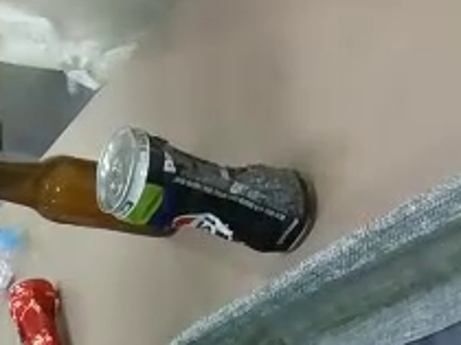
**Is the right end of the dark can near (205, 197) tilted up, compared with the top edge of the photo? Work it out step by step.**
Ends: right (313, 221); left (96, 175)
Result: no

